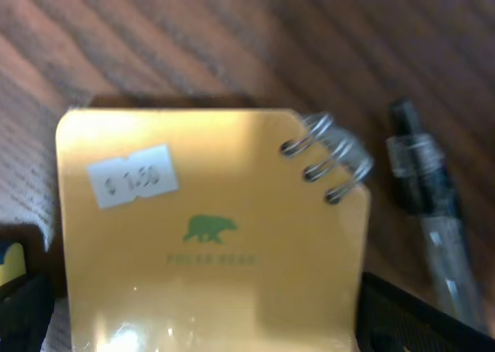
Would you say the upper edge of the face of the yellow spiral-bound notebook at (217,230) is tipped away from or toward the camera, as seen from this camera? toward
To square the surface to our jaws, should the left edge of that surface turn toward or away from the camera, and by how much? 0°
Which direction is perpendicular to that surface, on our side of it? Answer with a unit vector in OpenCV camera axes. x=0.16, y=0.13, z=-0.98
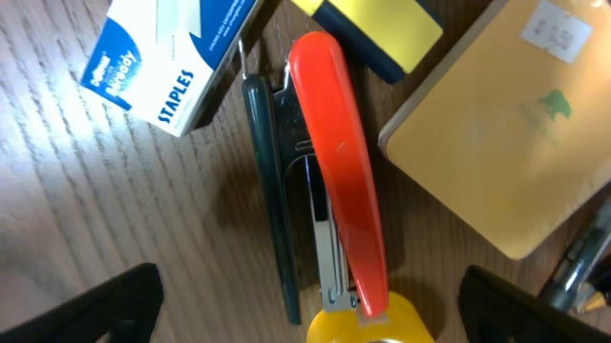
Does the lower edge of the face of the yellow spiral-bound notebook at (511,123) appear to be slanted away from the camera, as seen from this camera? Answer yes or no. yes
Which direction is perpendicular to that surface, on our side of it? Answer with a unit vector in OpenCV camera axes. x=0.06, y=0.34, z=-0.94
